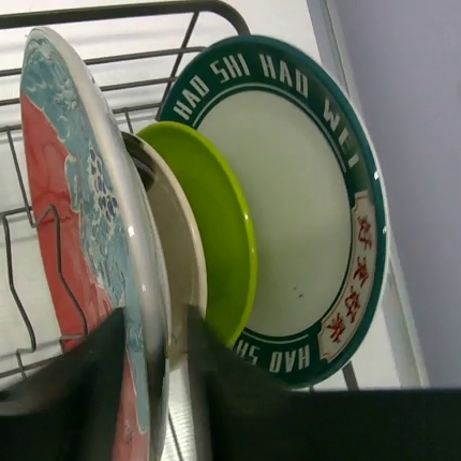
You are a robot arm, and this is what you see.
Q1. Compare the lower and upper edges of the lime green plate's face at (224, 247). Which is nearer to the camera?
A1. the upper edge

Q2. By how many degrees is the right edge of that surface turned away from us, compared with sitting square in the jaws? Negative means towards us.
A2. -51

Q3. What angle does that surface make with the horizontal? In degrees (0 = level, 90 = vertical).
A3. 69°

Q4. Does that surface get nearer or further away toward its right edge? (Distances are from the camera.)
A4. nearer

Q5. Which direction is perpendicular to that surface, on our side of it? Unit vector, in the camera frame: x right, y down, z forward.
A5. (-0.69, 0.10, -0.72)

